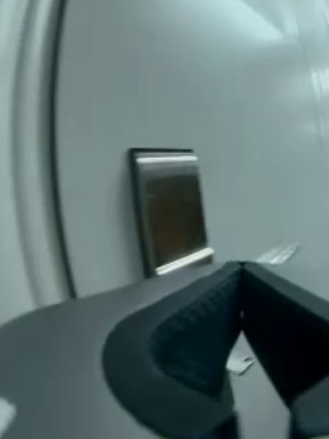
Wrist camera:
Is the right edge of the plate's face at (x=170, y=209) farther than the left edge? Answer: yes
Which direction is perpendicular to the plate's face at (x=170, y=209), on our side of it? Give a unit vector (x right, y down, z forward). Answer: [0.55, 0.02, -0.84]
